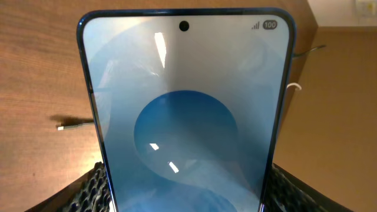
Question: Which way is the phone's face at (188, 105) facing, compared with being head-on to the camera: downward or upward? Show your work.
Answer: Normal (right, down, forward): x=-0.02, y=0.34, z=-0.94
Result: down

